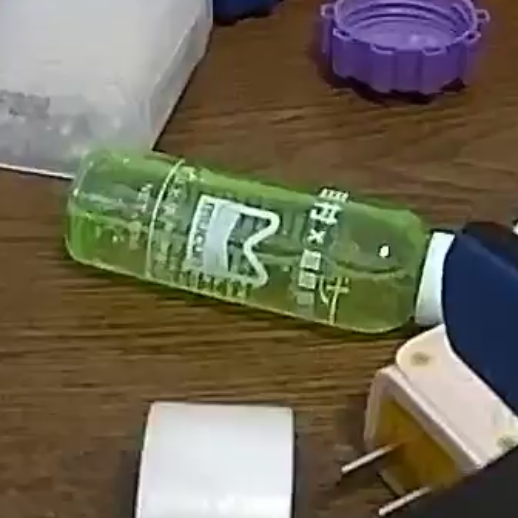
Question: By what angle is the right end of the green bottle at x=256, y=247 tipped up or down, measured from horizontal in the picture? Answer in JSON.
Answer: {"direction": "down", "degrees": 12}

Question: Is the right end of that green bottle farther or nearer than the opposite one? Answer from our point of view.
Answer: nearer

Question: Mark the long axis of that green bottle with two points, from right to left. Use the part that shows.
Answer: x=447, y=285 and x=67, y=204

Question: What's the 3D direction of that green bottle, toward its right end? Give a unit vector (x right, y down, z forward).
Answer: (0.95, 0.21, -0.21)

